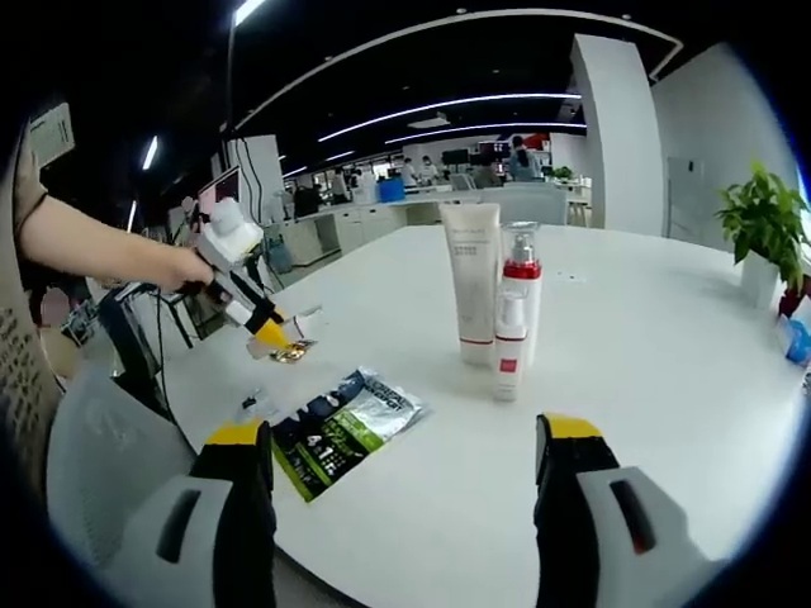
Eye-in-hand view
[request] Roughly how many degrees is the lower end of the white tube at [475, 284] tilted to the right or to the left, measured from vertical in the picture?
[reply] right by 1 degree
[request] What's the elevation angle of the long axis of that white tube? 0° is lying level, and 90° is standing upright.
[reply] 86 degrees
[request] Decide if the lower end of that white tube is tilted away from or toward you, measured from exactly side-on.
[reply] away
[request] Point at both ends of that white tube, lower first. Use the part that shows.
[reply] [475, 365] and [471, 202]
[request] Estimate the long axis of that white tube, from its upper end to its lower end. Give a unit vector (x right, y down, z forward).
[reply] [0.11, 0.92, 0.39]
